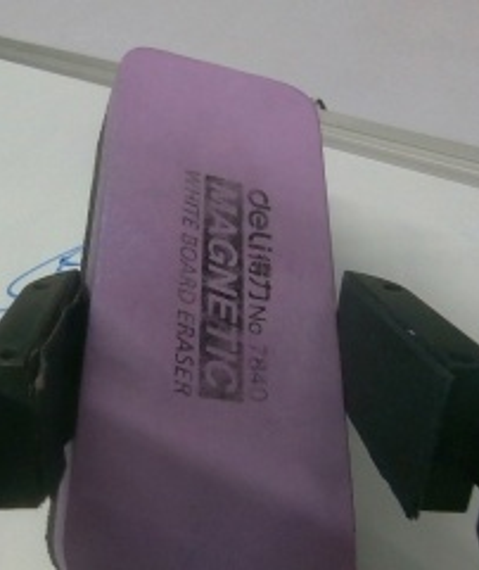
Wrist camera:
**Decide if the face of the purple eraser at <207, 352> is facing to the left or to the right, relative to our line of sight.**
Right.

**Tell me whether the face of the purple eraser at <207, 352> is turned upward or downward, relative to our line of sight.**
Up.

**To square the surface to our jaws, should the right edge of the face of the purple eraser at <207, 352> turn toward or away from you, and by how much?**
Turn it 10° toward me.

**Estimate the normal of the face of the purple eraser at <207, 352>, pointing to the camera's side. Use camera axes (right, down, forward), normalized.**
x=0.32, y=-0.38, z=-0.87

